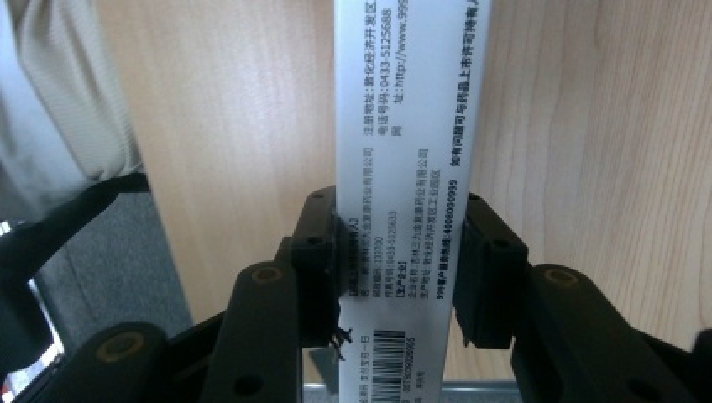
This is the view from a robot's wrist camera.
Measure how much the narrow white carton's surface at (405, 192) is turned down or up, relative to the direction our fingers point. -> 3 degrees down
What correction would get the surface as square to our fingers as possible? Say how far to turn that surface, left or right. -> turn it 2 degrees right
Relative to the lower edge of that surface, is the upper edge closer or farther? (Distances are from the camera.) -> closer
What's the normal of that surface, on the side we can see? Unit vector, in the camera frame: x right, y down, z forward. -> (-0.04, 0.35, -0.94)
